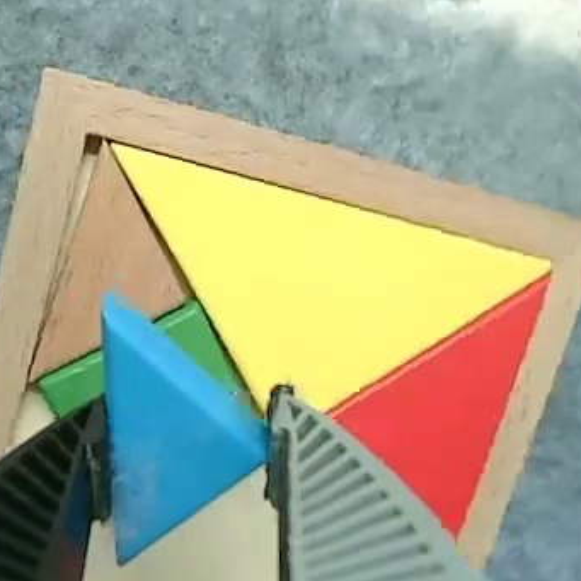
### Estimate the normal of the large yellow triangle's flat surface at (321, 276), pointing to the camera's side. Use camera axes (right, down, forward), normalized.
x=0.30, y=0.14, z=-0.95

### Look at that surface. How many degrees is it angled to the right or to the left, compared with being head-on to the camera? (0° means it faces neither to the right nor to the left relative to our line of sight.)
20° to the right

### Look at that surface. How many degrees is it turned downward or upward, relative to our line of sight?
7° downward

